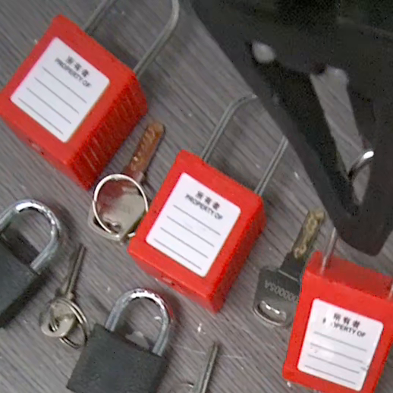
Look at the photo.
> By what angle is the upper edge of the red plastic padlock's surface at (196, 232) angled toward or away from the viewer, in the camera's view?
Away from the viewer by 24 degrees.
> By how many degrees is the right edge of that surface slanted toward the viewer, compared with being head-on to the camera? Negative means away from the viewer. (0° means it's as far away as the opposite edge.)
11
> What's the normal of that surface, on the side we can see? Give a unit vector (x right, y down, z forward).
(-0.17, -0.46, -0.87)
